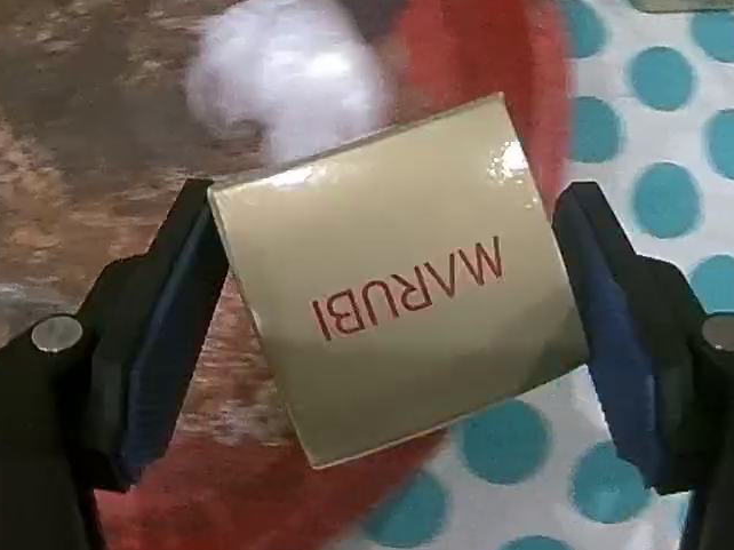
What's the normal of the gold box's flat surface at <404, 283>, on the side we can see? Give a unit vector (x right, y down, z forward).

[0.10, 0.07, -0.99]

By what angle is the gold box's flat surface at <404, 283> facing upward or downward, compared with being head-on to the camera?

4° down

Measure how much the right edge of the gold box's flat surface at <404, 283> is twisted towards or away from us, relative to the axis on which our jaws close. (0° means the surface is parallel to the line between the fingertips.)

7° away

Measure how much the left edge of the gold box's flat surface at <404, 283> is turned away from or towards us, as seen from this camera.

9° towards

